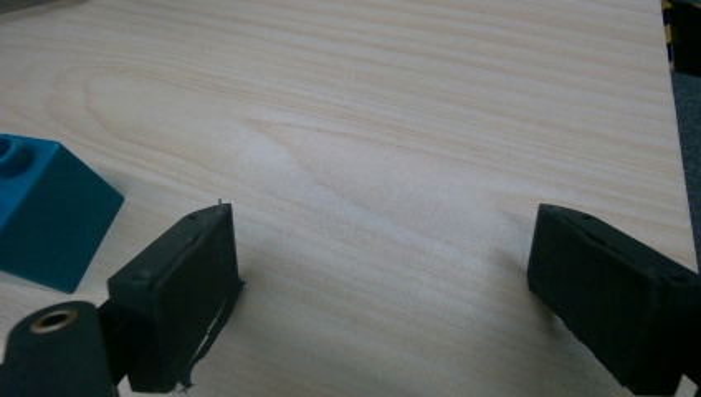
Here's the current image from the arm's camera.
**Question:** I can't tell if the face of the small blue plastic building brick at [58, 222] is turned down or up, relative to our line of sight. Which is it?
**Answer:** Down

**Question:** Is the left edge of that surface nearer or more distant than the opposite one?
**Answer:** Nearer

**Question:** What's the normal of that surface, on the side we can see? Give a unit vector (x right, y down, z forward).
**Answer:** (0.98, 0.16, -0.07)

